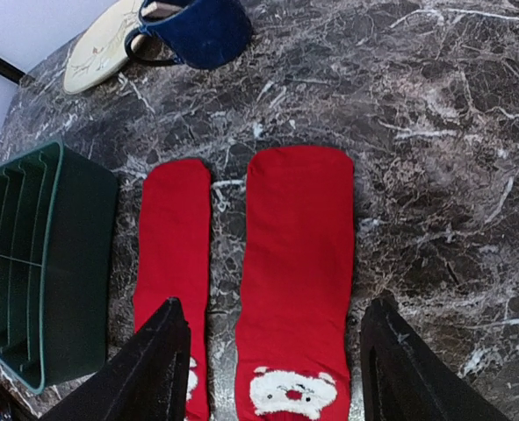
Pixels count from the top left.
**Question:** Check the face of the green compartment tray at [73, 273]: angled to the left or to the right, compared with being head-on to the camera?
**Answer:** Right

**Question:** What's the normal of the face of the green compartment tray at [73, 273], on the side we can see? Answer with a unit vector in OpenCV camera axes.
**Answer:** x=0.96, y=-0.01, z=-0.27

